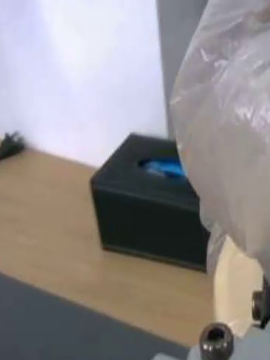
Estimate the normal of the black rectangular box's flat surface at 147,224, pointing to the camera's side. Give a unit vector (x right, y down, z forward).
[-0.45, 0.54, -0.71]

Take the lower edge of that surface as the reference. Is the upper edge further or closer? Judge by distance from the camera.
Closer.

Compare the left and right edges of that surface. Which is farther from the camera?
Left.

